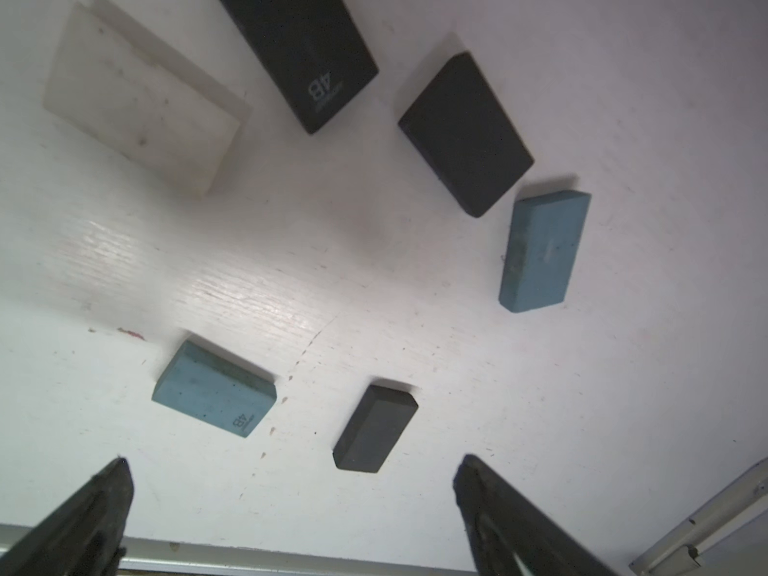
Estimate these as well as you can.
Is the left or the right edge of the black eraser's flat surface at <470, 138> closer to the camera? the left edge
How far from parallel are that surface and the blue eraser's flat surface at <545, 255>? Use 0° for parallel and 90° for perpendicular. 1 deg
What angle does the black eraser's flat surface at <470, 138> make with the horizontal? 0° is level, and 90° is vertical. 1 deg
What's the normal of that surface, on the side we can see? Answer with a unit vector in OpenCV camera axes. (0.39, 0.43, -0.81)
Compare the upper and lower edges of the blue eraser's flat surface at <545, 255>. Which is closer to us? the upper edge
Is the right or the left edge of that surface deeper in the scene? the right edge
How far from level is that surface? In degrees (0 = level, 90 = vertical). 1 deg
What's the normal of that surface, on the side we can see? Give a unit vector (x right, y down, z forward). (0.38, 0.44, -0.82)
